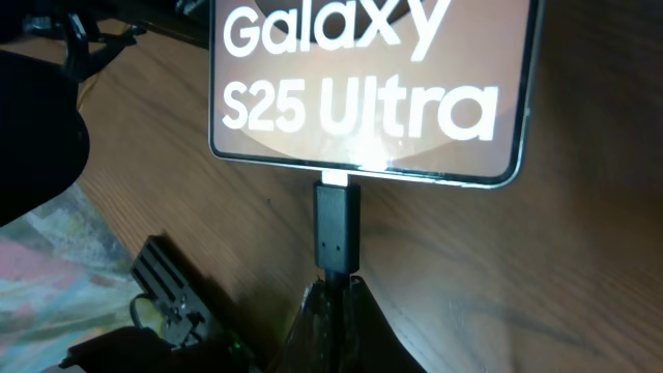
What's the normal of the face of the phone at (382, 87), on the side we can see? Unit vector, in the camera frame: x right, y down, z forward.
x=-0.41, y=0.10, z=-0.91
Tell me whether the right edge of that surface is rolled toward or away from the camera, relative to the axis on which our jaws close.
toward the camera
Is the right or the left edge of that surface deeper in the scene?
the left edge
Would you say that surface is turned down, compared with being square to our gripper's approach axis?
no
